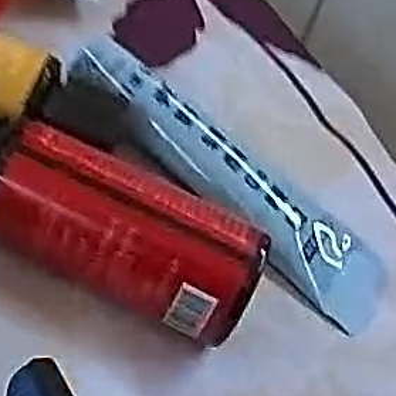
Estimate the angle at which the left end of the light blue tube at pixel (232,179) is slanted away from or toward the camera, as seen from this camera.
1 degree toward the camera
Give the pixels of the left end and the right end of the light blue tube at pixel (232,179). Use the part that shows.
(79,49) and (377,315)
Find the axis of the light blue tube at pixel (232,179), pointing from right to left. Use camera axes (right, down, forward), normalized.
x=-0.76, y=-0.65, z=0.01
